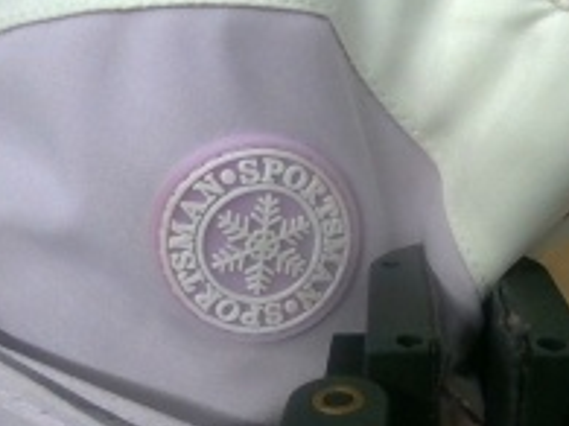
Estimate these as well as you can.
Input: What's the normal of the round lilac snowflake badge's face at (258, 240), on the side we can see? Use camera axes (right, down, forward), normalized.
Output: x=-0.03, y=0.14, z=-0.99
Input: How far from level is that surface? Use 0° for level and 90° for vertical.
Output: 47 deg
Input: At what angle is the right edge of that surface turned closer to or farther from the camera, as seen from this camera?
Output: 4 deg closer
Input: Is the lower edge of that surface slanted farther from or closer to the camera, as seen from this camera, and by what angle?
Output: 11 deg farther
